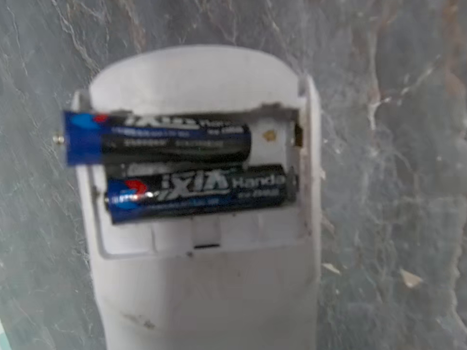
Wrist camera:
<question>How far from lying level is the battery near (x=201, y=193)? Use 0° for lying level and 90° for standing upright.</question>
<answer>42 degrees.</answer>
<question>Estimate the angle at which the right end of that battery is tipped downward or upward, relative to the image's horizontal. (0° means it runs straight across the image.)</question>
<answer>6 degrees upward.</answer>
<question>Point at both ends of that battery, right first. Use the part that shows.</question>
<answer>(x=295, y=183) and (x=105, y=203)</answer>
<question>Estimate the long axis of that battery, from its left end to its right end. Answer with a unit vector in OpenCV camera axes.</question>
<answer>(0.99, -0.09, 0.14)</answer>
